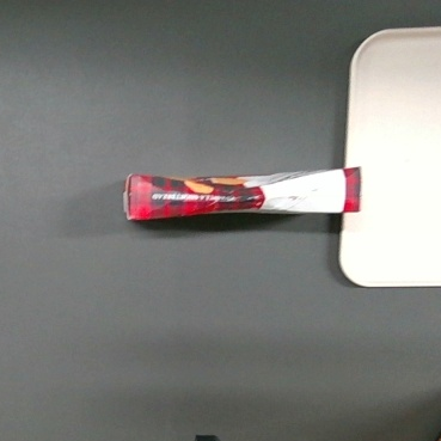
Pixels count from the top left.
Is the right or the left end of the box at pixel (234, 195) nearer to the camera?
Left.
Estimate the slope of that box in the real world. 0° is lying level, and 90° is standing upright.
0°.
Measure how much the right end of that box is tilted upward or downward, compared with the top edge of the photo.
2° up.
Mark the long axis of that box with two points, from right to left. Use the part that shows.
(361, 191) and (123, 199)
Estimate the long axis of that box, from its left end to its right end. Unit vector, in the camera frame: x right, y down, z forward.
(0.97, -0.02, 0.24)
